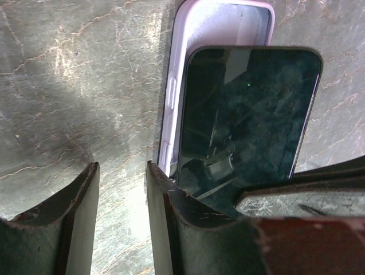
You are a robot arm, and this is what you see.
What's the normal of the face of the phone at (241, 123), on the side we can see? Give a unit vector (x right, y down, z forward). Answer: [-0.06, 0.35, -0.93]
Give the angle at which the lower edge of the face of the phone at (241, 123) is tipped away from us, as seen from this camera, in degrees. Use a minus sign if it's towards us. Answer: 18
